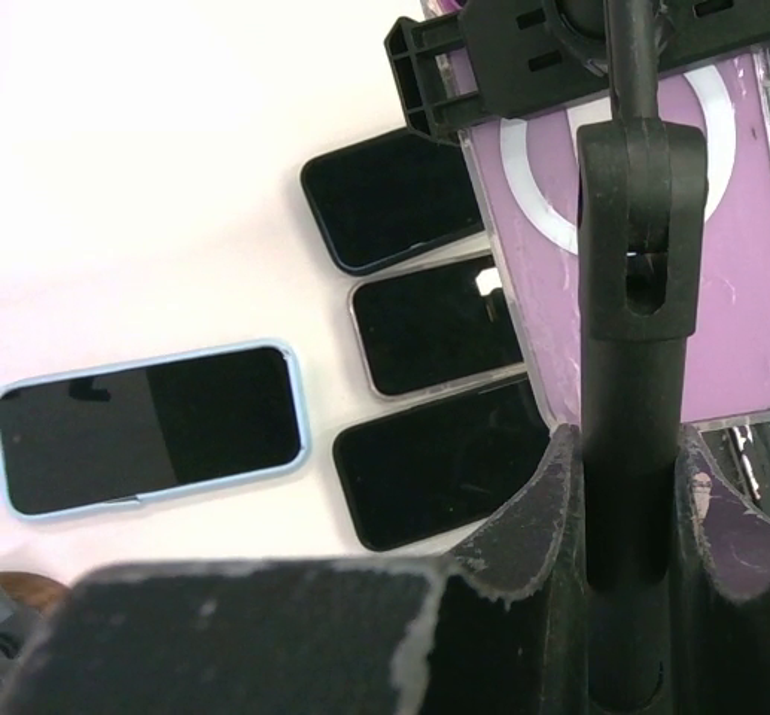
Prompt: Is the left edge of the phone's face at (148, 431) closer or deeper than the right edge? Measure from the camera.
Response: deeper

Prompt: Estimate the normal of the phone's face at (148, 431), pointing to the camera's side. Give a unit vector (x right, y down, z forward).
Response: x=-0.20, y=-0.10, z=-0.97

